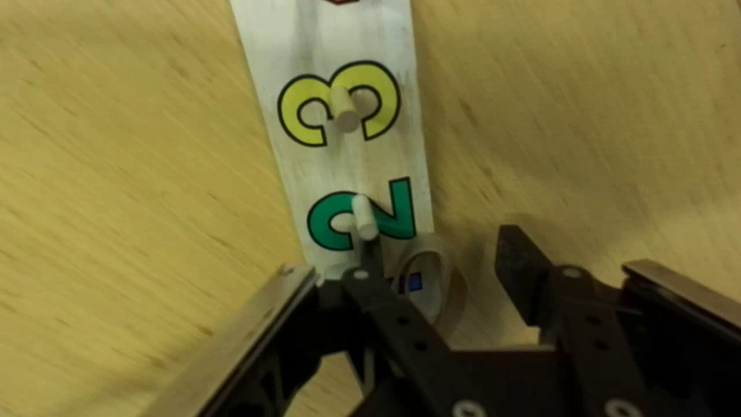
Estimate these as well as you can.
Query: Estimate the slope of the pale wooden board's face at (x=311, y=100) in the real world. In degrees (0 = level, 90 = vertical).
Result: 2 deg
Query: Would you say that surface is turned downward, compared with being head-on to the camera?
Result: Yes
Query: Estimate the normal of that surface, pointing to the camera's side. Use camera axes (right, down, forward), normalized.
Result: (0.08, 0.49, -0.87)
